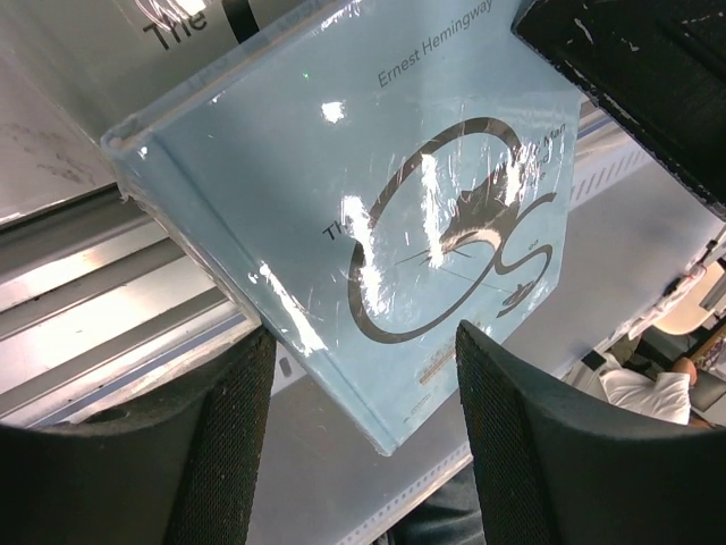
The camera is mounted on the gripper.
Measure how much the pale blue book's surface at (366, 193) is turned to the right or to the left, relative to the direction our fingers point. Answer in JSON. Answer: {"direction": "right", "degrees": 38}
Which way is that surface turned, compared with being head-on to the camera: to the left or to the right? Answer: right
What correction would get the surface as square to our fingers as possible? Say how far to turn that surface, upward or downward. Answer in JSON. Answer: {"turn": "down", "degrees": 12}
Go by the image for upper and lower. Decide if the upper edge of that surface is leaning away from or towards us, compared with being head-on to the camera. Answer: towards
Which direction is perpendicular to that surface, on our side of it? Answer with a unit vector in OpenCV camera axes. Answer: (0.60, 0.49, -0.63)
